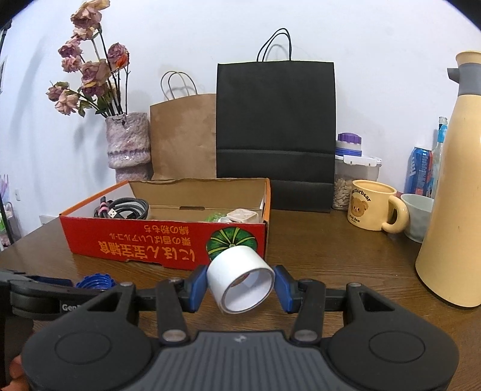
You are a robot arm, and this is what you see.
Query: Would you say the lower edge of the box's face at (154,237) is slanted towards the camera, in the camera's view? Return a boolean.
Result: false
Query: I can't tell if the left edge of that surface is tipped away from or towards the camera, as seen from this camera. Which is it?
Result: away from the camera
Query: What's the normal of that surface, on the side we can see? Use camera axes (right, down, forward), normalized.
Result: x=-0.11, y=0.34, z=-0.94
